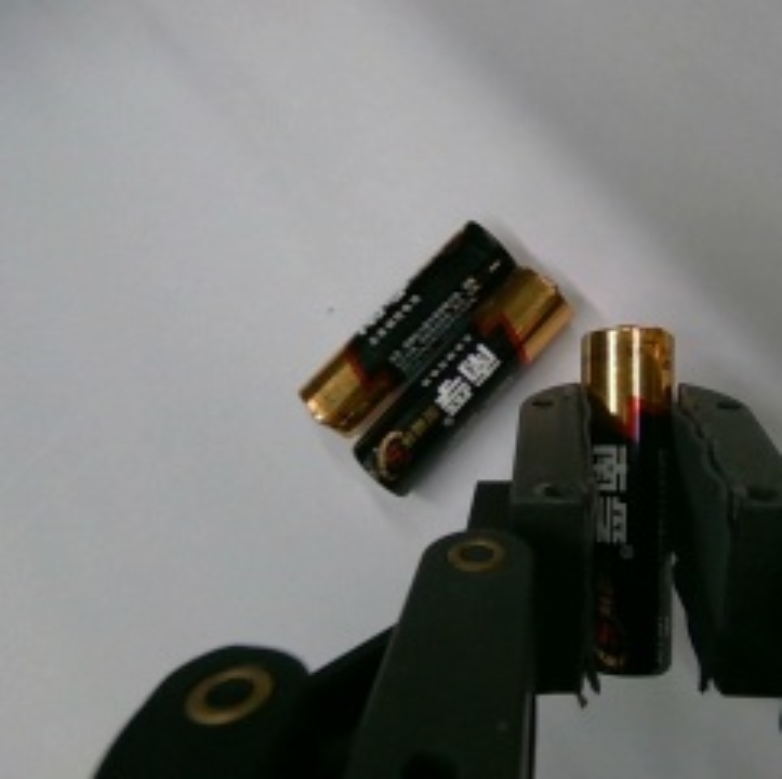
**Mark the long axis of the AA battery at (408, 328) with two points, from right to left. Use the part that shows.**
(497, 241) and (317, 418)

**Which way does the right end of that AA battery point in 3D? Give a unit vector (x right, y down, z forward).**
(0.70, -0.71, -0.12)

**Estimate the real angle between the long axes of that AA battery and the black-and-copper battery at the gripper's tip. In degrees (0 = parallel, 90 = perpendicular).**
45°

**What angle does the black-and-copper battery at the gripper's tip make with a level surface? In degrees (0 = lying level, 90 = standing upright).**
5°

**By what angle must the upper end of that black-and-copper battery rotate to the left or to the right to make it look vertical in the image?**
turn it 1° right

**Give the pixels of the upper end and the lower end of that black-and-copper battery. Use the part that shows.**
(629, 326) and (636, 673)

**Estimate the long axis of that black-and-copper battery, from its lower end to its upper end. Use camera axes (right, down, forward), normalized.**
(0.03, -0.99, 0.16)

